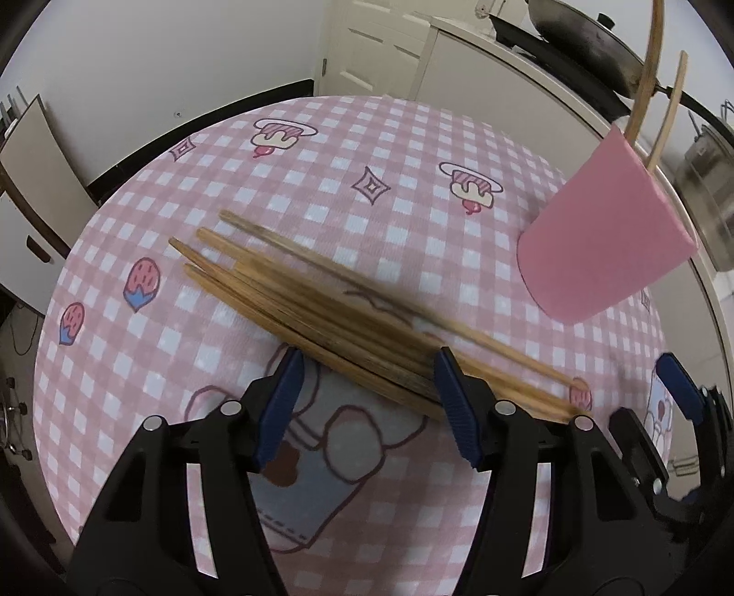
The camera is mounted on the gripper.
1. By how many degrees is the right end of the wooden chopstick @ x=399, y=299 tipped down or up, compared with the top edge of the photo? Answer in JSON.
{"direction": "down", "degrees": 26}
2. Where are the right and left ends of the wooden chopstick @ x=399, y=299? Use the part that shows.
x=576, y=385 and x=219, y=212
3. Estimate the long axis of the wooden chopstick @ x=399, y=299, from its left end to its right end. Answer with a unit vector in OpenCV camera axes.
(0.90, 0.44, -0.01)
